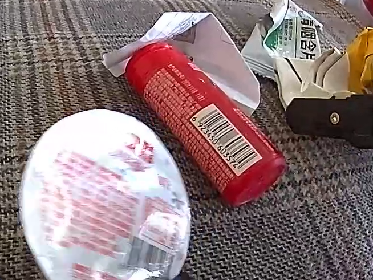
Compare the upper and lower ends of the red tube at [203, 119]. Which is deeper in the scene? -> Upper
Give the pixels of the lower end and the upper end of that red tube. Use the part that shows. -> [263, 192] and [138, 49]
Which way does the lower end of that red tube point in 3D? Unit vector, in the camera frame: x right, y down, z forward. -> (0.56, 0.69, -0.45)
